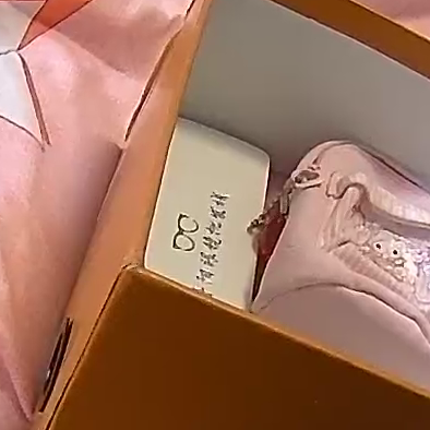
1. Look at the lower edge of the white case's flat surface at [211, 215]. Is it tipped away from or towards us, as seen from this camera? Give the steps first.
Normal (right, down, forward): (0.37, -0.71, -0.60)
Result: Towards us
